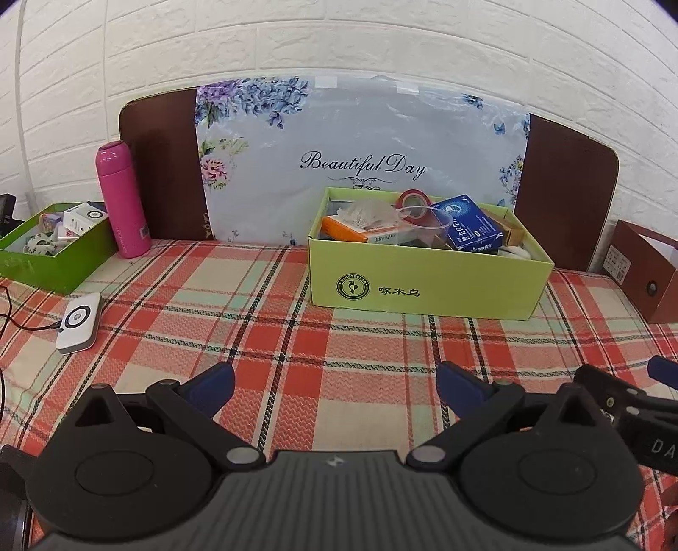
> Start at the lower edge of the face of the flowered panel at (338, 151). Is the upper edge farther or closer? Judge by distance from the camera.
closer
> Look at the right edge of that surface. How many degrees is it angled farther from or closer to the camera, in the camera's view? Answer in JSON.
{"direction": "closer", "degrees": 4}
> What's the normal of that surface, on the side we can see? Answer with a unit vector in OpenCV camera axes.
[-0.07, 0.54, -0.84]
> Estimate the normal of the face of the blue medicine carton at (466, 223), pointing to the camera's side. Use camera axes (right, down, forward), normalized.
[-0.35, -0.74, -0.58]
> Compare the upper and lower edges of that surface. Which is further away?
the upper edge
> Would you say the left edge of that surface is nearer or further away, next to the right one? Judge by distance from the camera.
further away
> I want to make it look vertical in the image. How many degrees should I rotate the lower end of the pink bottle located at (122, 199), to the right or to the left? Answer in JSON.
{"turn": "left", "degrees": 14}
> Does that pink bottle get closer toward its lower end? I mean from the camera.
nope
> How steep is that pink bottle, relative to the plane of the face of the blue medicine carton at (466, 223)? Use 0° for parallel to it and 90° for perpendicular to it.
68 degrees
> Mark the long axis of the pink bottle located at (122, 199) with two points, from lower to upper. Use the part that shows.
(138, 256) and (109, 142)
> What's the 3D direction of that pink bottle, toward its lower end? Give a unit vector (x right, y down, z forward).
[-0.03, 0.82, 0.58]
